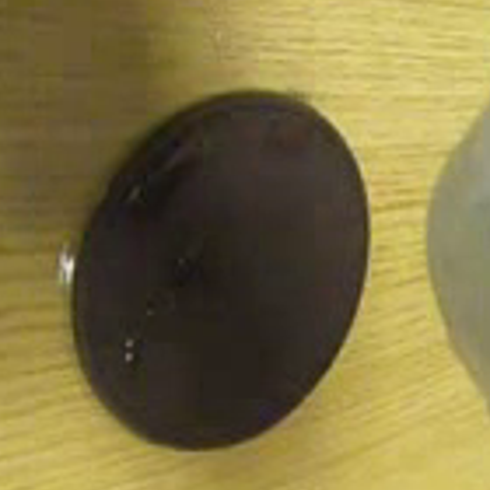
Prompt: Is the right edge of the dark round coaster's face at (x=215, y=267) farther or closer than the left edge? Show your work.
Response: Normal (right, down, forward): (0.71, 0.27, -0.65)
Result: farther

